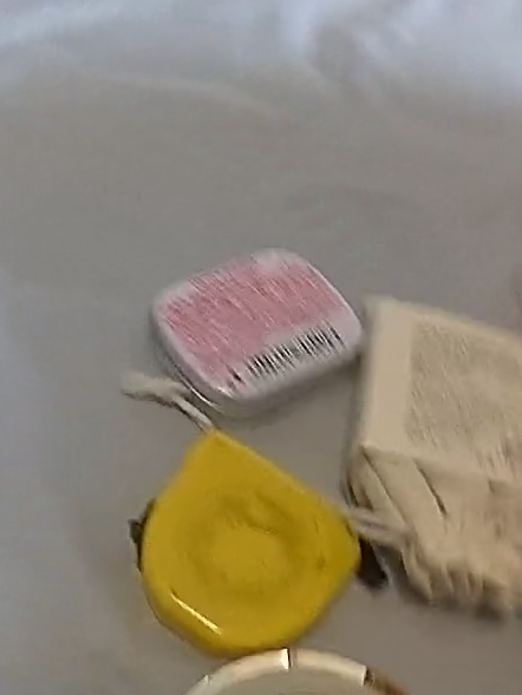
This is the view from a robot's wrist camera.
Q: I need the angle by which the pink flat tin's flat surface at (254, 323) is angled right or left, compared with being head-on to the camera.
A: right by 12°
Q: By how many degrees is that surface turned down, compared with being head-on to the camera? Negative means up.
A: -38
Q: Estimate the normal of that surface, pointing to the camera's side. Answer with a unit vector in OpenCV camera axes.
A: x=0.17, y=-0.59, z=-0.79
